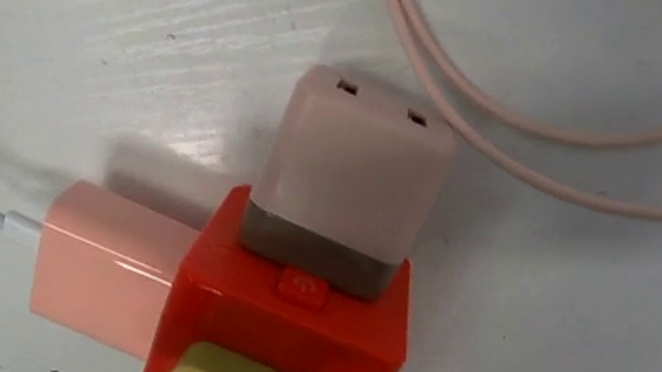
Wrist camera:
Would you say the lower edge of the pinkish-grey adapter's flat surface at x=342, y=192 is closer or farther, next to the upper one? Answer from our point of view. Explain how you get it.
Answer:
Normal (right, down, forward): [-0.10, 0.28, -0.95]
Result: farther
